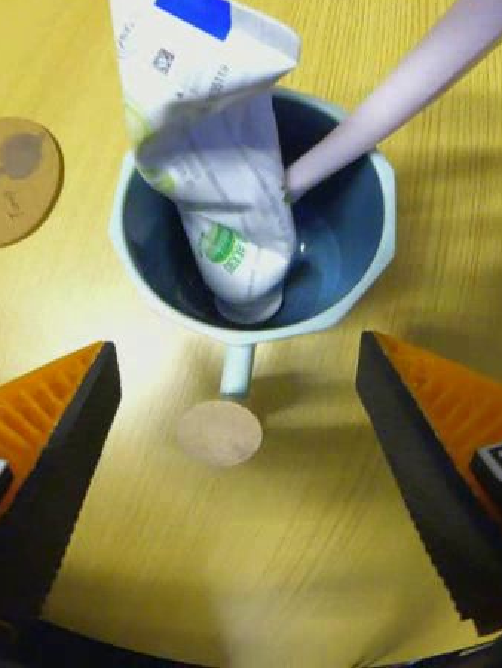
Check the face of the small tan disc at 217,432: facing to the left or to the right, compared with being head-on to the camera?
left
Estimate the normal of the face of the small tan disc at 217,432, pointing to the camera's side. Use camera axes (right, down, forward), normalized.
[-0.09, 0.01, -1.00]
